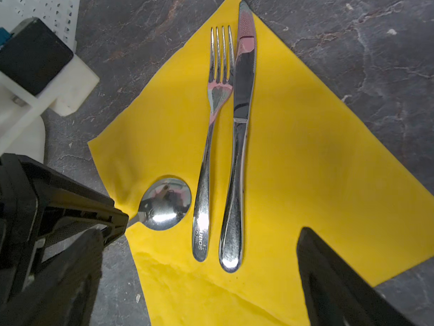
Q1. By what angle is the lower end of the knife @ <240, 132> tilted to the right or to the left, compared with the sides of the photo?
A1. Left by 4°

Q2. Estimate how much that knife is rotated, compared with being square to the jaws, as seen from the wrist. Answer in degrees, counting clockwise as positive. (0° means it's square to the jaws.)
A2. 8

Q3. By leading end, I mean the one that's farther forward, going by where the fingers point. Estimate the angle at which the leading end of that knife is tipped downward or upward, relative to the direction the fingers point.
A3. Up by 54°

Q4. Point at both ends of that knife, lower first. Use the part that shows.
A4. <229, 272> and <249, 1>

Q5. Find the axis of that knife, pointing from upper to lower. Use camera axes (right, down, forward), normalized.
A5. (-0.10, 0.99, 0.04)

